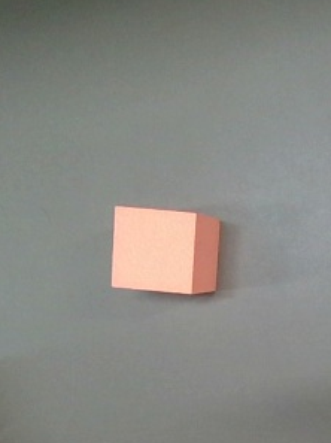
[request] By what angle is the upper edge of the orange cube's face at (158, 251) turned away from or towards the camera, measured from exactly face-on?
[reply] Away by 2 degrees
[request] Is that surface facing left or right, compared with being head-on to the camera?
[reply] Left
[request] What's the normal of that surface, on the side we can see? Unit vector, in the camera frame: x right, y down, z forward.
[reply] [-0.34, -0.08, -0.94]
